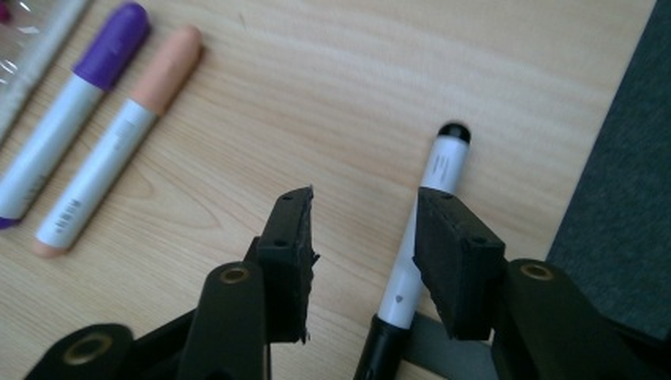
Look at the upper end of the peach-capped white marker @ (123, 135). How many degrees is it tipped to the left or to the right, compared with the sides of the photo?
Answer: 34° right
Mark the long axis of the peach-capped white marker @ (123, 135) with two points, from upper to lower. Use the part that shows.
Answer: (196, 28) and (42, 256)
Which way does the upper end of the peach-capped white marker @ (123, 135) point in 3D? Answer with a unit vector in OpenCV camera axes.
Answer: x=0.54, y=-0.84, z=0.04
